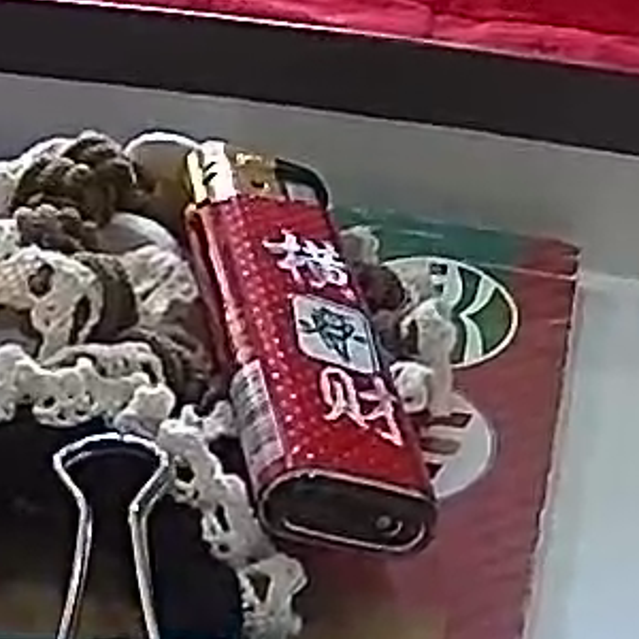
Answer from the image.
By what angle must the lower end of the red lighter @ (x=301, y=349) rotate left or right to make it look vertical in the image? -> Turn it left by 17 degrees.
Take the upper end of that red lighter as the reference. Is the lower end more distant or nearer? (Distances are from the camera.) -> Nearer.
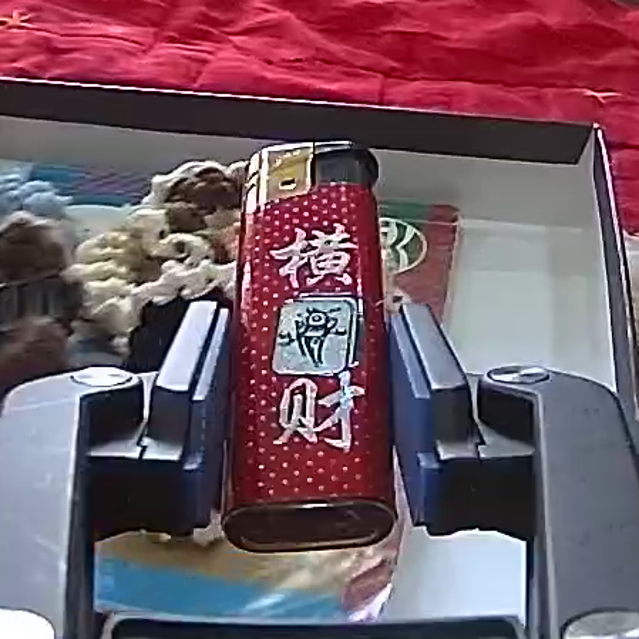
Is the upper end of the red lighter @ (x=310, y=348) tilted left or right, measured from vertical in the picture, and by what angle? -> Right by 1 degree.
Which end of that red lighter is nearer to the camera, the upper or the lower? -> The lower end.
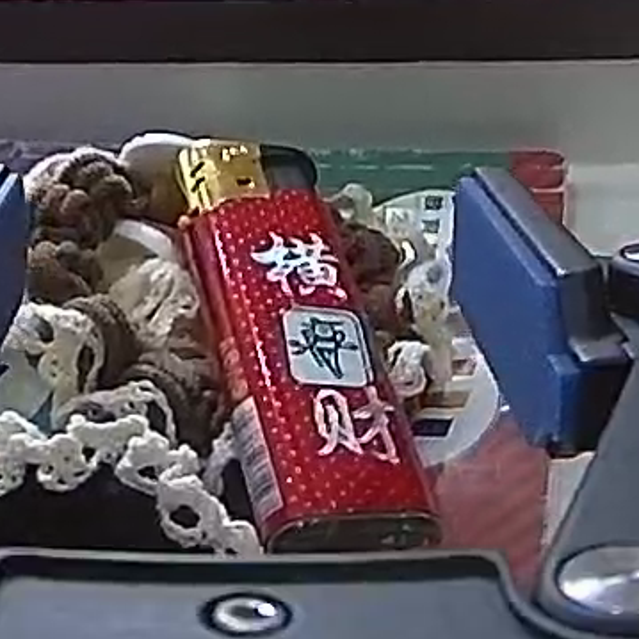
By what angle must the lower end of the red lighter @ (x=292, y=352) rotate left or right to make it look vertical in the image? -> Turn it left by 18 degrees.
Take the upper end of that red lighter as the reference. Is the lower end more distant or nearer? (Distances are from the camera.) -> Nearer.
